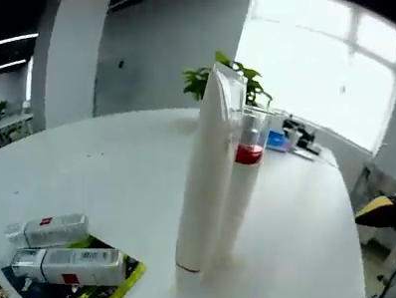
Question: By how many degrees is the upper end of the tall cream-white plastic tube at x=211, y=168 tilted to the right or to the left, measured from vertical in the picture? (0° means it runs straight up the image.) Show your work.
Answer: Ends: upper x=231, y=66; lower x=192, y=273
Result: 11 deg right

